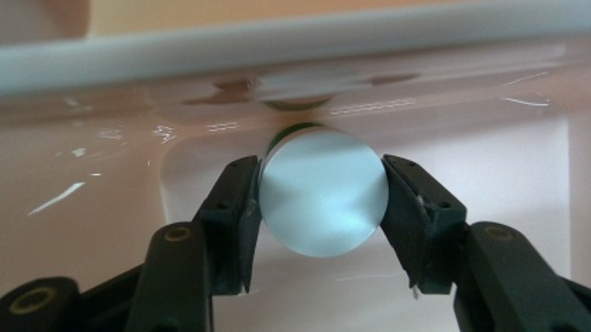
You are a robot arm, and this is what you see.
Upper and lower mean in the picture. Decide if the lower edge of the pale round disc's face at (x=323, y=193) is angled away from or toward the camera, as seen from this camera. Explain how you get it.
Normal (right, down, forward): (0.06, 0.15, -0.99)
Result: Away.
